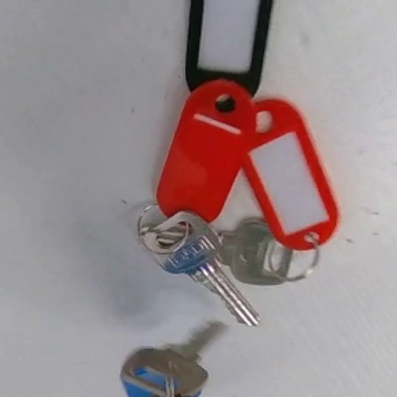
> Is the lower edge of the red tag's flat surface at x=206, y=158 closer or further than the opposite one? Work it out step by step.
Normal (right, down, forward): x=-0.11, y=0.46, z=-0.88
Result: further
